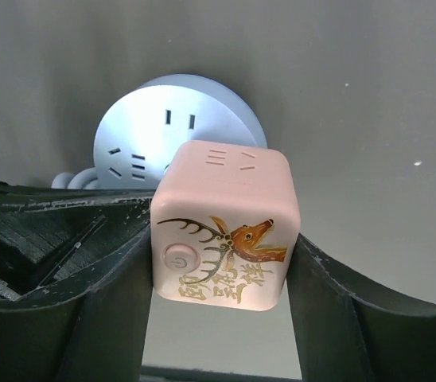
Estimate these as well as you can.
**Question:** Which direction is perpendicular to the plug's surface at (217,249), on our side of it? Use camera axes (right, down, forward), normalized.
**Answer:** (-0.08, 0.41, -0.91)

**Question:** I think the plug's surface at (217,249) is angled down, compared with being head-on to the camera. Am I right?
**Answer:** Yep.

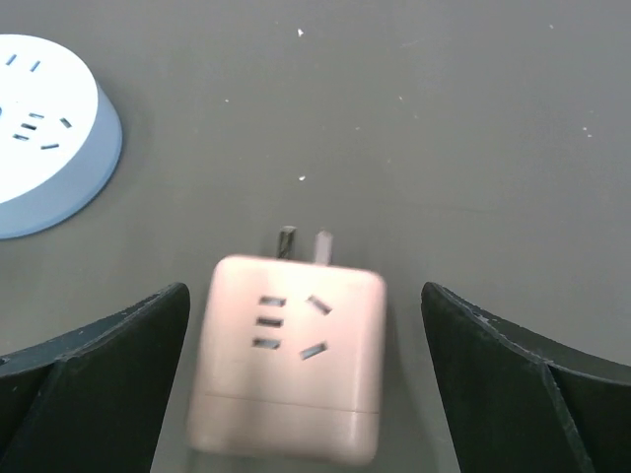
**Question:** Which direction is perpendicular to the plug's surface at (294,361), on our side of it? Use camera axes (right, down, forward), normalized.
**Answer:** (0.07, -0.40, -0.91)

